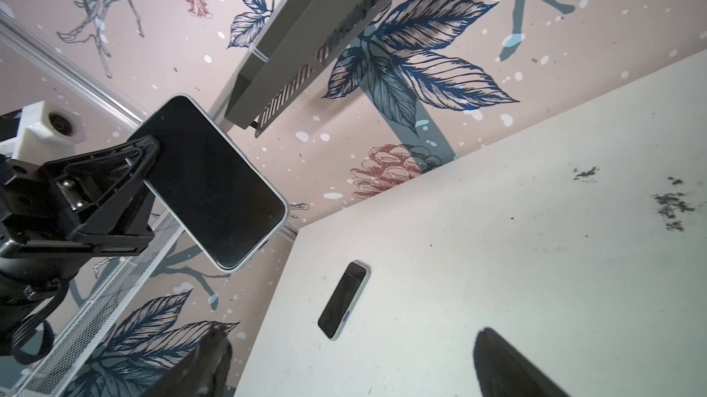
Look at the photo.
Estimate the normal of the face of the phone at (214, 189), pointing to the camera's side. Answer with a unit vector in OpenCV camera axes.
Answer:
(-0.05, -0.15, -0.99)
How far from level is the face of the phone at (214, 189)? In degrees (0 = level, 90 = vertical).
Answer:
54°
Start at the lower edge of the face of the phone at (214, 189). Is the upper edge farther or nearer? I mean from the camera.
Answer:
farther
